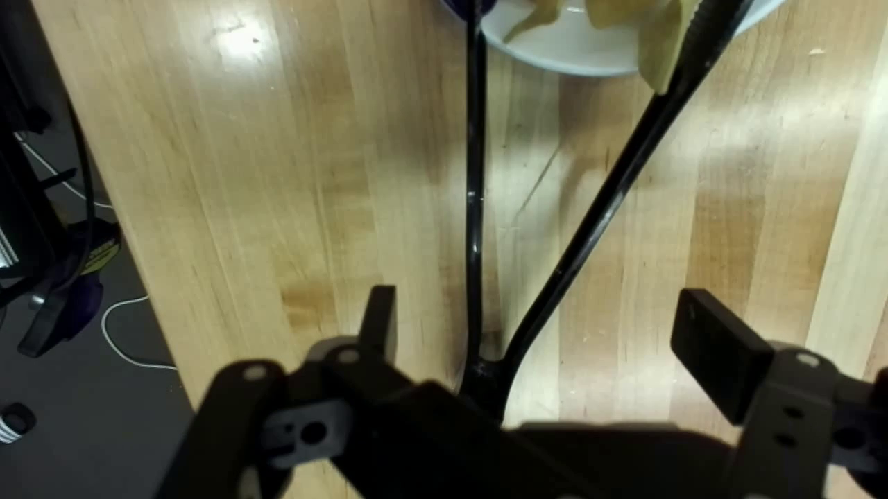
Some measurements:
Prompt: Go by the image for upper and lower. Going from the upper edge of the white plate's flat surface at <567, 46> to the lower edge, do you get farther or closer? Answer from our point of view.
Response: closer

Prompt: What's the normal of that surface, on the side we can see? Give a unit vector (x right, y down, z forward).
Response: x=-0.02, y=-0.23, z=-0.97

